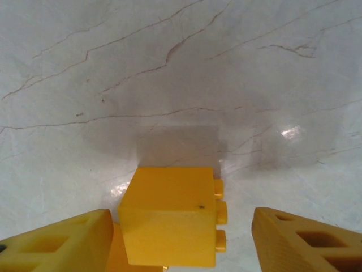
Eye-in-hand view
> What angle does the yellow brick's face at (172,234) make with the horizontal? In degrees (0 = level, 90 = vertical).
2 degrees
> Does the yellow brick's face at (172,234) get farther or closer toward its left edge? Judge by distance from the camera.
farther
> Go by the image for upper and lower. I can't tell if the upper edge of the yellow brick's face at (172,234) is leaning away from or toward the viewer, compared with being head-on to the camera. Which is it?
toward
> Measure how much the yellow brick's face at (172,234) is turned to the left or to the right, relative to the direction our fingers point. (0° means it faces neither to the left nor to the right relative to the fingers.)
left by 6 degrees
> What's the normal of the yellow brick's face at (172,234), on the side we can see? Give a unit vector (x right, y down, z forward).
(-0.10, 0.37, -0.92)
